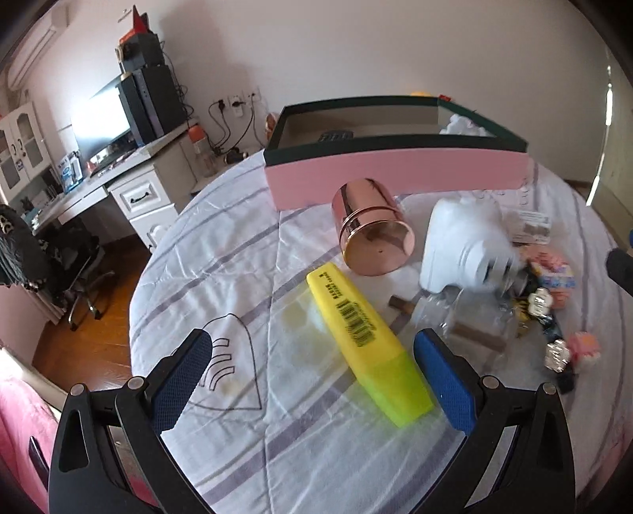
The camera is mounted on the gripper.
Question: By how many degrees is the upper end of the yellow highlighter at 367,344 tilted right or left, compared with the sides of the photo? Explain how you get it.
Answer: Ends: upper 318,267; lower 415,419
Result: 33 degrees left

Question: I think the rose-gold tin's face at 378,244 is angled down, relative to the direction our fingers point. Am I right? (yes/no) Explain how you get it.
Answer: Normal (right, down, forward): [0.10, 0.58, -0.81]
Fingers: [-0.03, -0.25, 0.97]
Result: yes

